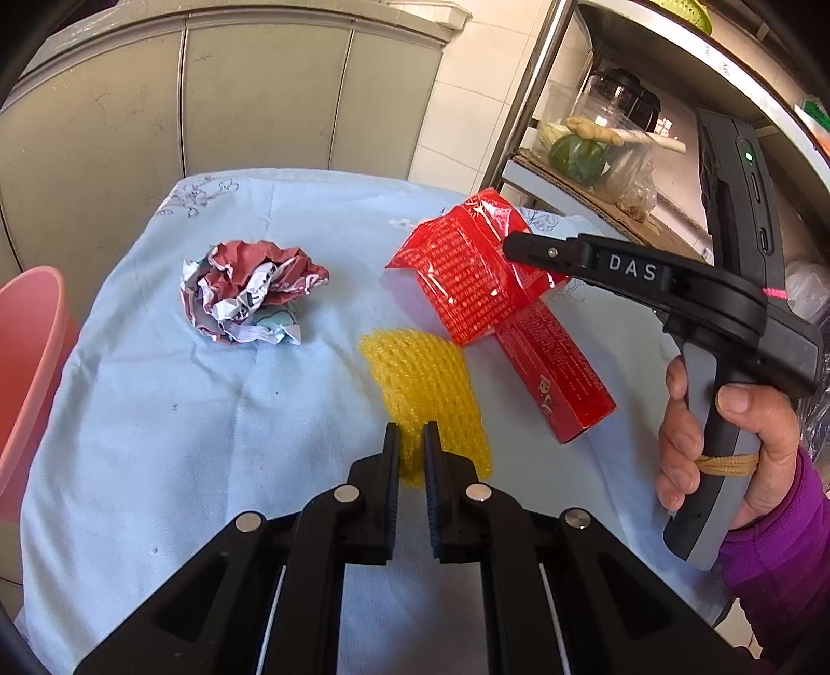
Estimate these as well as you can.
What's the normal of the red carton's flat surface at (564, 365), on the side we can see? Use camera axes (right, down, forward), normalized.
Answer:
(0.21, -0.63, -0.75)
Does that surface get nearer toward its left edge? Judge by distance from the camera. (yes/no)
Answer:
Yes.
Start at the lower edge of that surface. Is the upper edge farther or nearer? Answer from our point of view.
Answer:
Farther.
